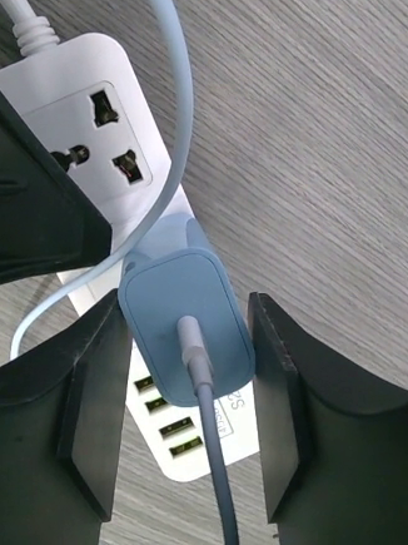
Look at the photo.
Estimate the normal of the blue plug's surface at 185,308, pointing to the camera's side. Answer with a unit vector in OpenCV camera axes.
x=0.10, y=0.24, z=-0.96
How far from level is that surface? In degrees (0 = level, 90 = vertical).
5 degrees.
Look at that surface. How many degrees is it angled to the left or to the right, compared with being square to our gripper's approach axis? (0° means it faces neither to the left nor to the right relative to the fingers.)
7 degrees right.
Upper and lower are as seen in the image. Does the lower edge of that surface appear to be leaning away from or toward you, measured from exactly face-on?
Away.
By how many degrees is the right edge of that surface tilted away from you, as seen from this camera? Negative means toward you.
4
